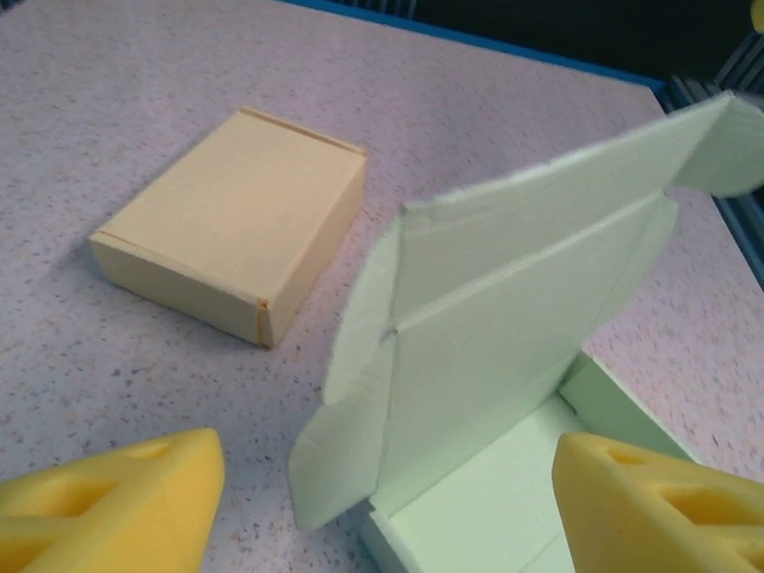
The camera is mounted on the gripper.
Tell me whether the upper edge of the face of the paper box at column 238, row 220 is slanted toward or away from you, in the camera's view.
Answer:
Away.
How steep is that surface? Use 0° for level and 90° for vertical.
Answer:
1 degree.
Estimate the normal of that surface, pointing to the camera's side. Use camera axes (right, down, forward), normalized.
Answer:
(0.18, -0.60, -0.78)
